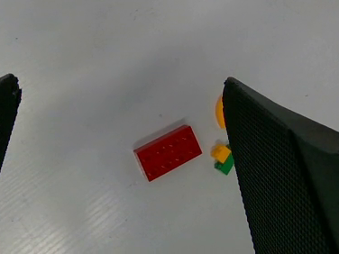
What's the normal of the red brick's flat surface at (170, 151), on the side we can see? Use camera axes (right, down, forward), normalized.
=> (0.29, 0.03, -0.96)
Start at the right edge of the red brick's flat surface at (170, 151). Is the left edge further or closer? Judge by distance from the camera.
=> Closer.
